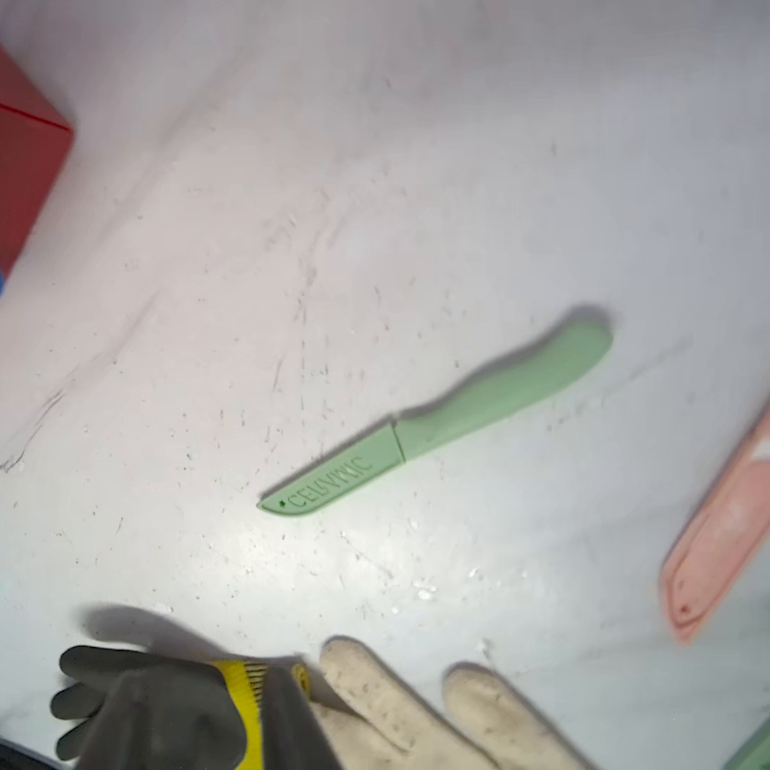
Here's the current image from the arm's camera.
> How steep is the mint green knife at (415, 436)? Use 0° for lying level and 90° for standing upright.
3 degrees
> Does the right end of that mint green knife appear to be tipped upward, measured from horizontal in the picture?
yes
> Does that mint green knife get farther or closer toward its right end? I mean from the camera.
closer
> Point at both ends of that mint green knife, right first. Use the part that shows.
(612, 335) and (263, 514)
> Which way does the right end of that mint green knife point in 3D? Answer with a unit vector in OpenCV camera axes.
x=0.86, y=-0.49, z=-0.17
